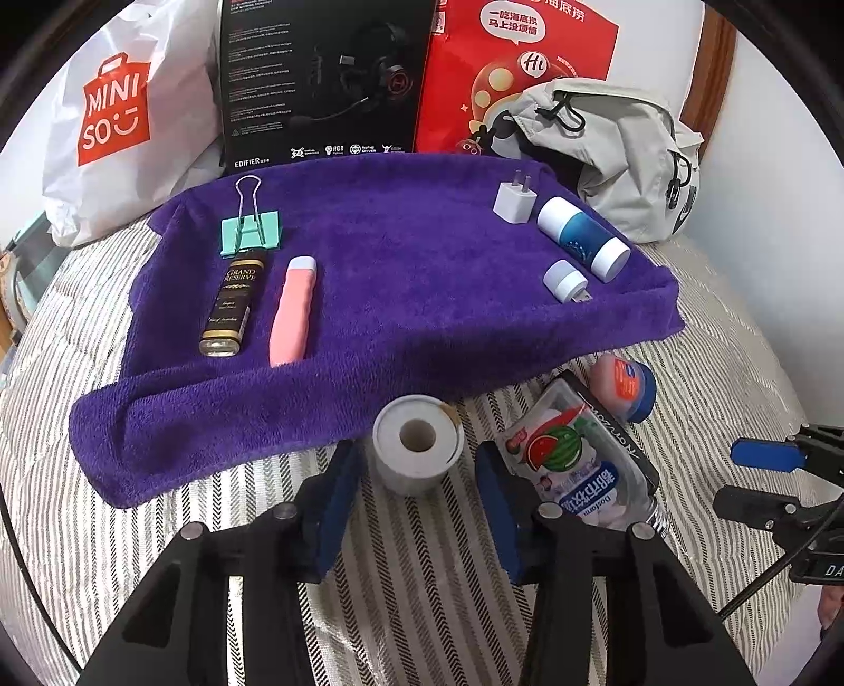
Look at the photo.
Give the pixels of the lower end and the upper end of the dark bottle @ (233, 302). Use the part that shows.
(215, 359) and (256, 246)
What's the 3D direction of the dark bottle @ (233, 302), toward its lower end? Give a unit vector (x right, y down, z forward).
(0.11, 0.79, -0.61)
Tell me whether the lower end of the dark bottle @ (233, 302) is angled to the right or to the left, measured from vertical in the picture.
to the left
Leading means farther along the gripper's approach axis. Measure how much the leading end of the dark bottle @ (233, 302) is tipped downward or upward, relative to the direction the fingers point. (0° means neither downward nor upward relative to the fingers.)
upward by 41 degrees
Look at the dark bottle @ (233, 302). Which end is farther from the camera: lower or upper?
the upper end
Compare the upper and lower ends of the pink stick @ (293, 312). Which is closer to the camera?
the lower end
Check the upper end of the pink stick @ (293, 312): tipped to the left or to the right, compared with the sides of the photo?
to the right
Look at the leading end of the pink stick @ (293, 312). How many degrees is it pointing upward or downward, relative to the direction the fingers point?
upward by 40 degrees
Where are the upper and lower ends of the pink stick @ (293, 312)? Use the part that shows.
(305, 255) and (284, 369)
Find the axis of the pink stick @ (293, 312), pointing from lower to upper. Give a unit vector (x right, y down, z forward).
(-0.12, -0.78, 0.61)
